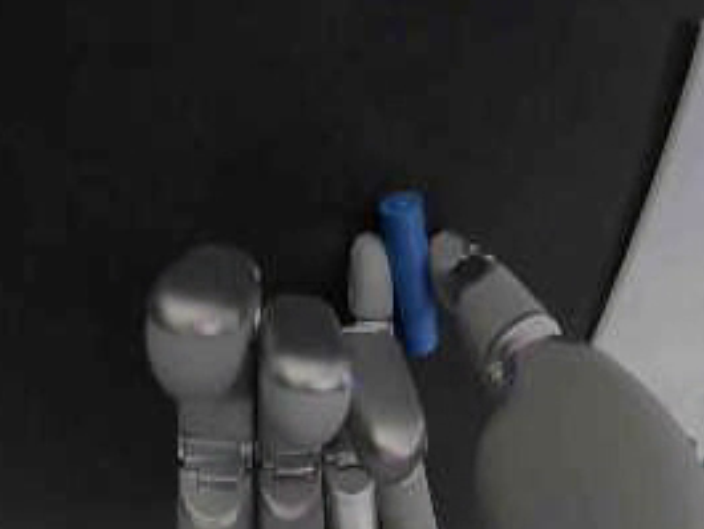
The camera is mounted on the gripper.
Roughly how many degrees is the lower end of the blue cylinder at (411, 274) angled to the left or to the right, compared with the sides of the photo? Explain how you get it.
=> Ends: lower (423, 355); upper (398, 192)
Result: 9° to the right.
